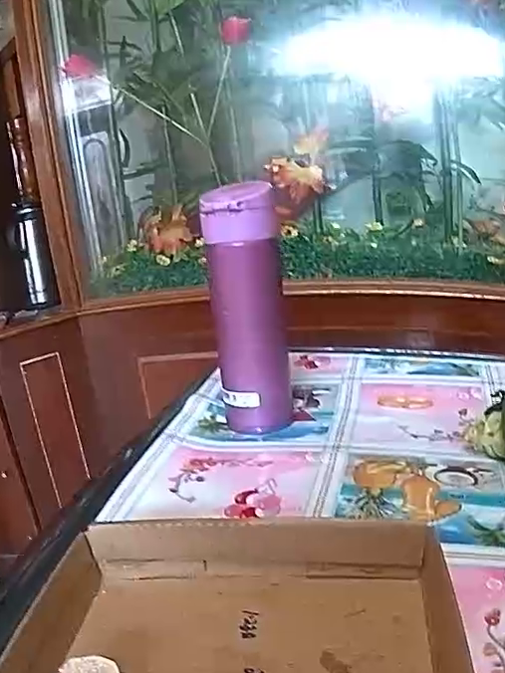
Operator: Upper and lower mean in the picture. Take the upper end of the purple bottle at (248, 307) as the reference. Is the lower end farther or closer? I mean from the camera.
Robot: farther
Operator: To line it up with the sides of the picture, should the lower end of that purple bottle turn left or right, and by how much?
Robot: turn it 6° left
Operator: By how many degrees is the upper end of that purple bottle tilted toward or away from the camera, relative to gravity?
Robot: 0°
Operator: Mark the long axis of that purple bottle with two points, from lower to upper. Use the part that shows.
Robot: (261, 433) and (234, 183)
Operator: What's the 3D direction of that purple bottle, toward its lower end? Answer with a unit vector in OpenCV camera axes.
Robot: (0.10, 0.97, 0.24)
